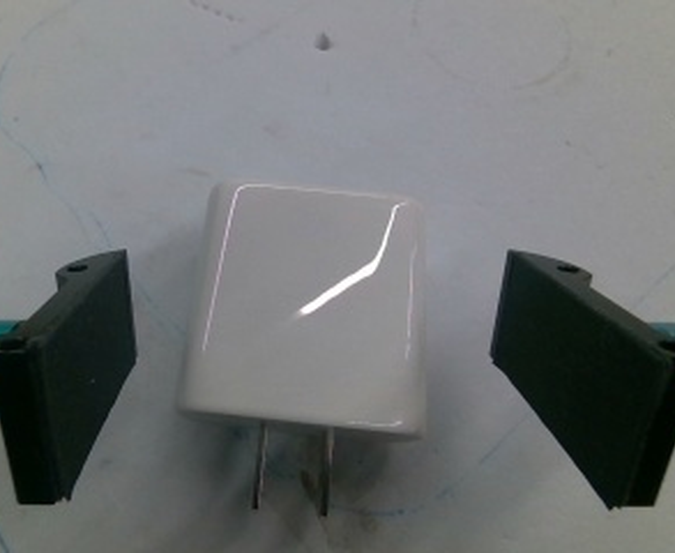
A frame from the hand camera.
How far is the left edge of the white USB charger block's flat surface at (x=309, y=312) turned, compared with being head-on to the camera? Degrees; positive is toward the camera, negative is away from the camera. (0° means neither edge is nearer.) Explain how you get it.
Normal (right, down, forward): x=0.13, y=-0.34, z=-0.93
Result: 5
